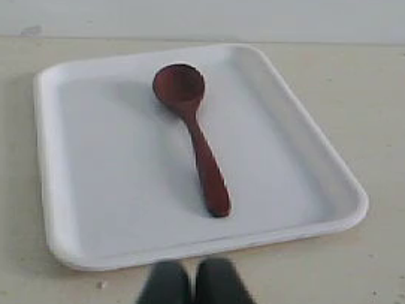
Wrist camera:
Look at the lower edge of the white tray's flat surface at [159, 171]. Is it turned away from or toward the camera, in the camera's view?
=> Toward.
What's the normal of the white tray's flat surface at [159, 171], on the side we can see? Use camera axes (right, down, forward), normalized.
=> [-0.01, -0.83, -0.55]
